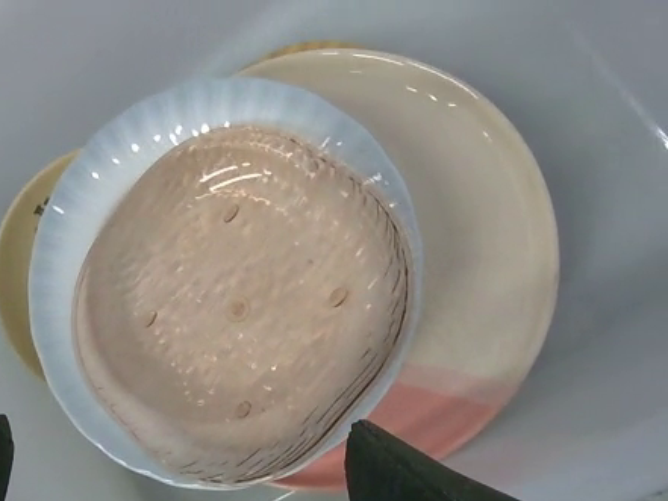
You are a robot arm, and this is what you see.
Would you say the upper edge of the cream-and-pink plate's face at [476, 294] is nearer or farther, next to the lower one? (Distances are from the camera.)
Farther.
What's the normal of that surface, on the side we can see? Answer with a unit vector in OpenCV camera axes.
x=-0.20, y=-0.25, z=-0.95
